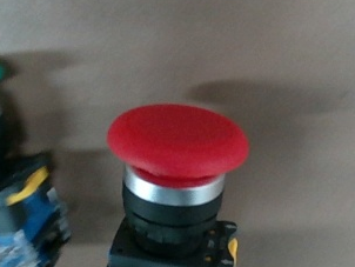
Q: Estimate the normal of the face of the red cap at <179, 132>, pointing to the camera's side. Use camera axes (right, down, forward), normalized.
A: [0.05, -0.86, -0.50]
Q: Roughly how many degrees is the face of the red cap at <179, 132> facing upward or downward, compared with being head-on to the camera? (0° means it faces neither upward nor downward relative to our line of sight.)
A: up by 60 deg
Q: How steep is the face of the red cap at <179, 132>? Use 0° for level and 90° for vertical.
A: 83 deg
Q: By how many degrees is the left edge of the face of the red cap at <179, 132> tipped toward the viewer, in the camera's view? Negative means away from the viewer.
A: 6
